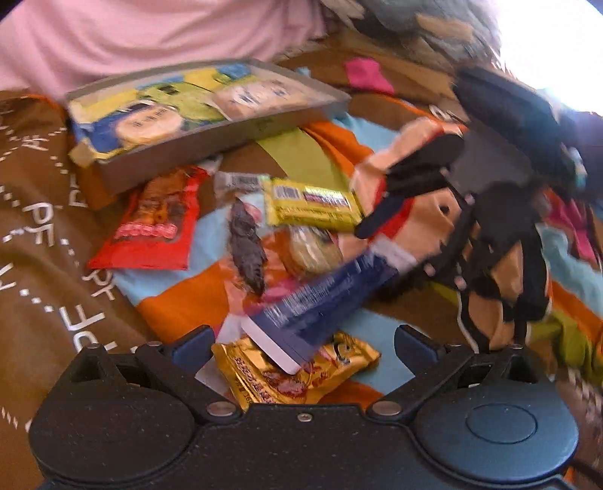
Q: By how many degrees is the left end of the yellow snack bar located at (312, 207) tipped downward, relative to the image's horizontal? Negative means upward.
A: -9
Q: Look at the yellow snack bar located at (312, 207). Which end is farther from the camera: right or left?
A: The right end
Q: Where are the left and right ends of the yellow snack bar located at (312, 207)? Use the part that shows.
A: (261, 200) and (362, 215)
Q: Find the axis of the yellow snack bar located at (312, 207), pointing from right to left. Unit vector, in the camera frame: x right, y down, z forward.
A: x=-0.91, y=-0.08, z=-0.40
